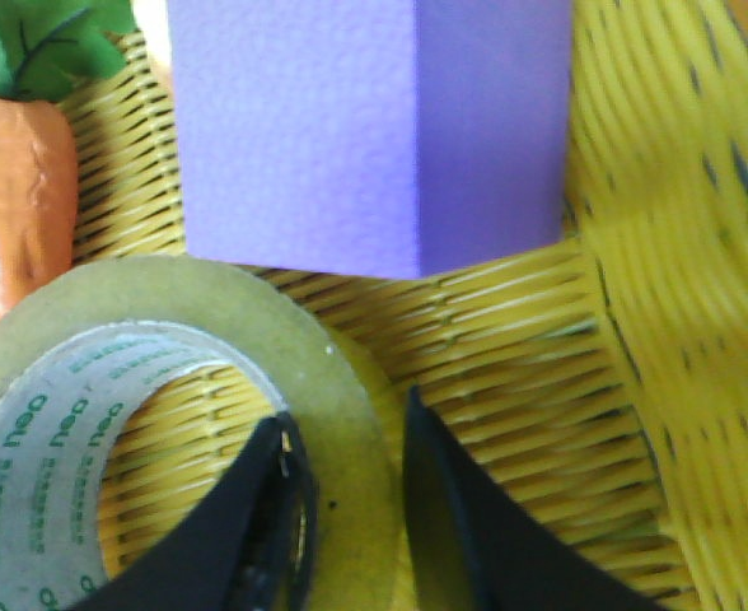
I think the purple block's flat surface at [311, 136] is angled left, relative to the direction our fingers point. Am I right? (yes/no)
yes
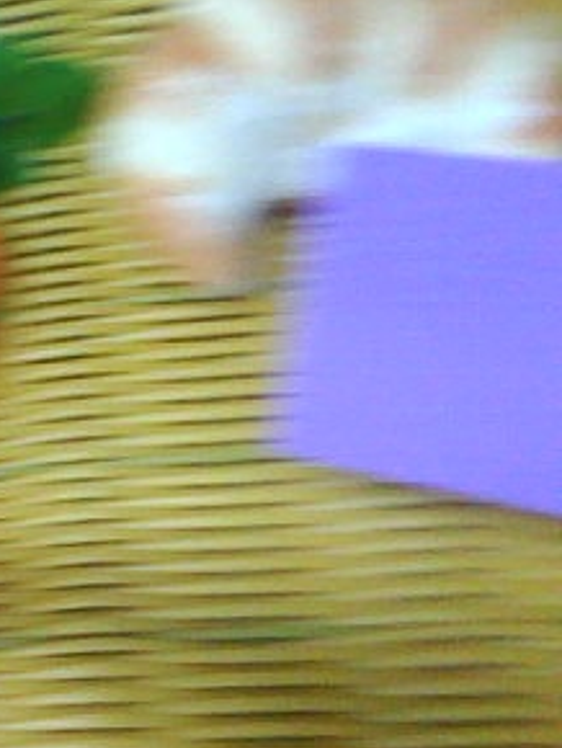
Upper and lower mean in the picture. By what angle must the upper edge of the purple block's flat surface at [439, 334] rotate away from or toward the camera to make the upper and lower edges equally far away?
0°
